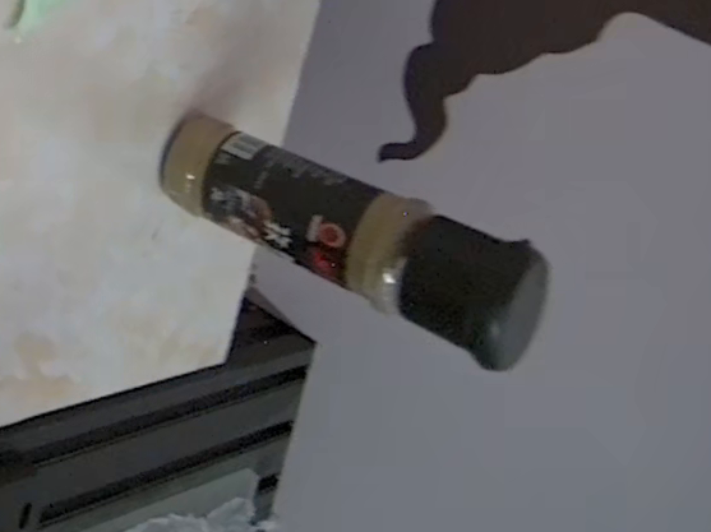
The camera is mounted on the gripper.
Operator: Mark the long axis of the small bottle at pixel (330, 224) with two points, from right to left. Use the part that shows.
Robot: (536, 328) and (168, 142)
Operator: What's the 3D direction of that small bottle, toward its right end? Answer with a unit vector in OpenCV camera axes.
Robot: x=0.86, y=0.42, z=-0.28
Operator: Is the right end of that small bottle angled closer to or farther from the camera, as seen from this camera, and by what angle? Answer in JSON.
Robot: {"direction": "closer", "degrees": 18}
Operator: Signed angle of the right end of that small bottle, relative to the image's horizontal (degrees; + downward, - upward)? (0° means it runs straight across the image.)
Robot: 27
